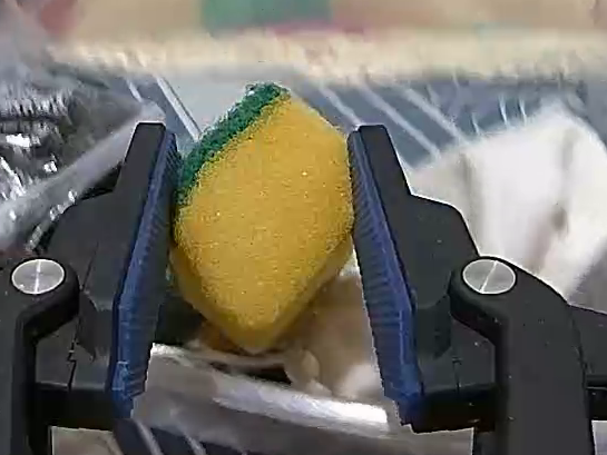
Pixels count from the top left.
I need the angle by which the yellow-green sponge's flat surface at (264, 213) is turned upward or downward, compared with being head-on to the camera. up by 14°
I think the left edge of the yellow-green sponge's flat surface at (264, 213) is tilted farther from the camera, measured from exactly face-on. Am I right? no
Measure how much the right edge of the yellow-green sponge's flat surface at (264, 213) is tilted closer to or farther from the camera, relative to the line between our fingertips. farther by 8°
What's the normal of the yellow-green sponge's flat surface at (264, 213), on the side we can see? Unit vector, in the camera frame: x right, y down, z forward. (0.21, -0.21, -0.95)
